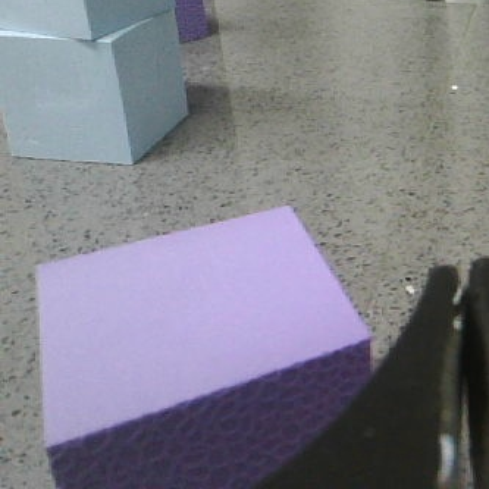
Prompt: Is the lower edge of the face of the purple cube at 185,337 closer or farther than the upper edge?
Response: closer

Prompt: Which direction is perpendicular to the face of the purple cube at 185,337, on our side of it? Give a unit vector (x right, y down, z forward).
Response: (-0.10, -0.83, -0.55)

